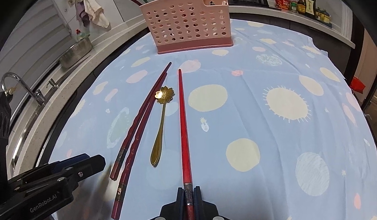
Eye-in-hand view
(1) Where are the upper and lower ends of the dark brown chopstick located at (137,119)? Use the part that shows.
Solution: (171,62) and (112,179)
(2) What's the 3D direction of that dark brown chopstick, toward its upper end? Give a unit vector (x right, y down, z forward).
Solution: [0.22, -0.72, 0.66]
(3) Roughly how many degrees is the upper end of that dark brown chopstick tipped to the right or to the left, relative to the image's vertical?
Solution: To the right by 26°
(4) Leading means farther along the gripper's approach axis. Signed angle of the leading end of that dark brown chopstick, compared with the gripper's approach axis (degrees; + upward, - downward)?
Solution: 51
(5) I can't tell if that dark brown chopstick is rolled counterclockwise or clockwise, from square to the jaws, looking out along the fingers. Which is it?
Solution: Clockwise
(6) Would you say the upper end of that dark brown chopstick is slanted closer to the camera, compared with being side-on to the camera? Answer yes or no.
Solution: No
